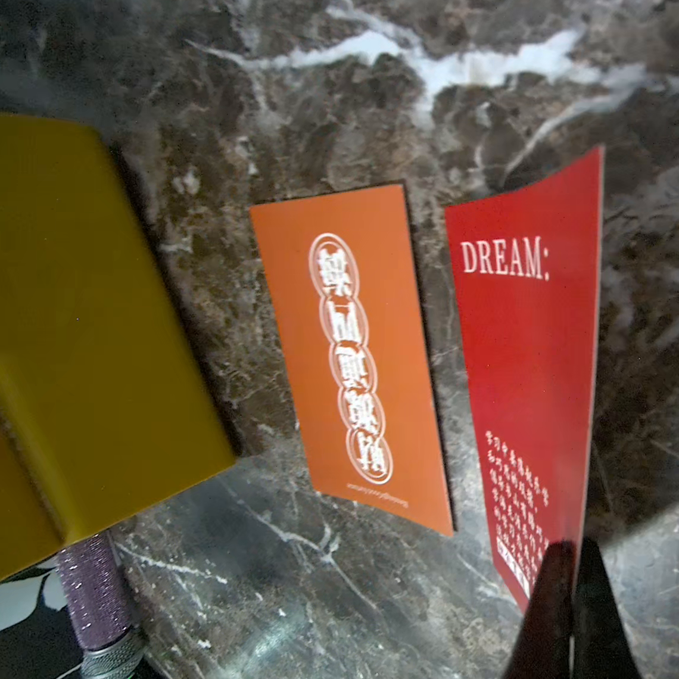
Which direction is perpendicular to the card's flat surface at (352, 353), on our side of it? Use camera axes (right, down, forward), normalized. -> (-0.81, 0.26, -0.53)
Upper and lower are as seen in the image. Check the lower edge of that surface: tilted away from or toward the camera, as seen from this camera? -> away
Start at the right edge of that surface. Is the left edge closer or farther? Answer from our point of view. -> farther
